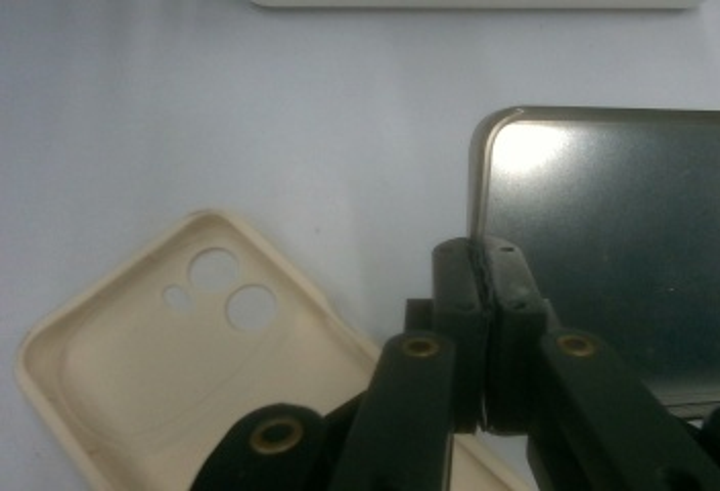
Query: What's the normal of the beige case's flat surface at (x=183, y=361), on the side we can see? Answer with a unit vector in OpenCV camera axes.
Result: x=-0.03, y=-0.40, z=-0.91
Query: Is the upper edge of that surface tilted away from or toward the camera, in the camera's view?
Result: away from the camera
